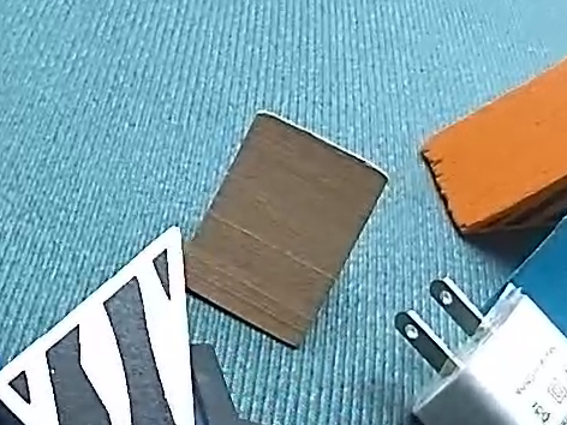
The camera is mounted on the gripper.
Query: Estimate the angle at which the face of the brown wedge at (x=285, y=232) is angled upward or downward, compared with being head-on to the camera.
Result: 4 degrees downward
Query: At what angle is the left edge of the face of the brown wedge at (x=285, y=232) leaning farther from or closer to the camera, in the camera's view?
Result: 2 degrees farther from the camera
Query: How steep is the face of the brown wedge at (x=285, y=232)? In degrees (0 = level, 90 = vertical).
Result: 45 degrees
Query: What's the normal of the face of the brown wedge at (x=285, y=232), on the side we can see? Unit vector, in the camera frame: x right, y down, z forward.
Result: [-0.05, 0.05, -1.00]
